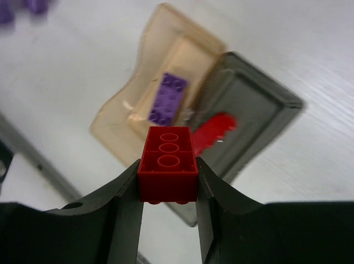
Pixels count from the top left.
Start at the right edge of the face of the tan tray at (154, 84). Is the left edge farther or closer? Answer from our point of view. Farther
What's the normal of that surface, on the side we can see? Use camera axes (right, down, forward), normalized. [-0.37, 0.12, -0.92]
